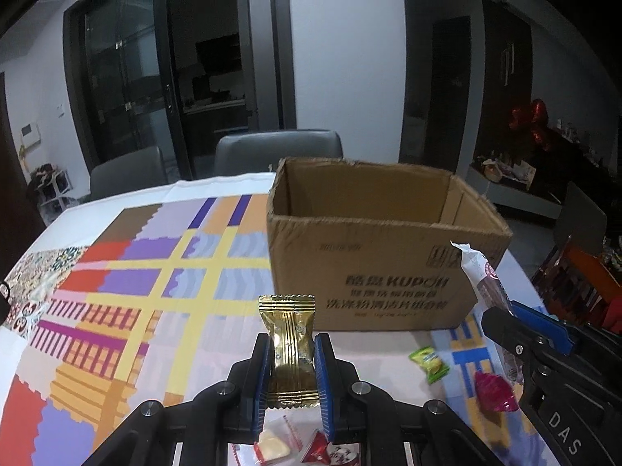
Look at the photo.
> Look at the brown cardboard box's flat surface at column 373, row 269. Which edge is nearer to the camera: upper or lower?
Upper
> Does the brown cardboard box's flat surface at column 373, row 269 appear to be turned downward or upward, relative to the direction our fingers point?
Down
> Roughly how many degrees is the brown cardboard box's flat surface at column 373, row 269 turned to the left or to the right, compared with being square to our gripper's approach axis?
6° left
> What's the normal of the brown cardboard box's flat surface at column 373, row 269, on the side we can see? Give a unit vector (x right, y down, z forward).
(-0.02, 0.58, -0.81)
